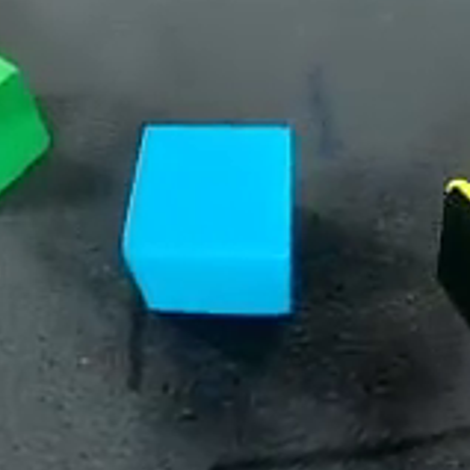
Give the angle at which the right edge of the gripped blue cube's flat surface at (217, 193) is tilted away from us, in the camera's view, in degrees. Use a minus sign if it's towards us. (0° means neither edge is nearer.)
-8
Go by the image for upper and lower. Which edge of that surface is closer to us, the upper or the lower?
Lower
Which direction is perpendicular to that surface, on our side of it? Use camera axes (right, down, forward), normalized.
[-0.10, -0.45, -0.89]
